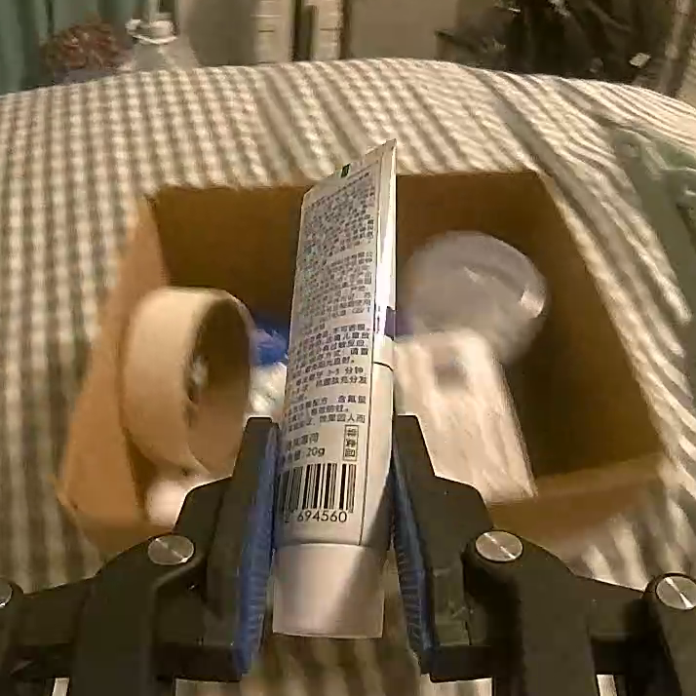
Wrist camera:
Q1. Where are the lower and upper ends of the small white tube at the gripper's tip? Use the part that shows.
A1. (x=325, y=636) and (x=351, y=139)

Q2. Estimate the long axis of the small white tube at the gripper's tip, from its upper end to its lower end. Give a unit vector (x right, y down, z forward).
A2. (-0.04, 0.90, -0.44)

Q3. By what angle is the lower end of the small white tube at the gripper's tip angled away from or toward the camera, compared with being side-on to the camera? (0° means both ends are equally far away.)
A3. 27 degrees toward the camera

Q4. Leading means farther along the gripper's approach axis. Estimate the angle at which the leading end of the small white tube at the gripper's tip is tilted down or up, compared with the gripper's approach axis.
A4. 43 degrees up

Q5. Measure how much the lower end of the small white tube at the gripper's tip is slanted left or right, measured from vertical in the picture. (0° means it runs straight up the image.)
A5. 3 degrees left

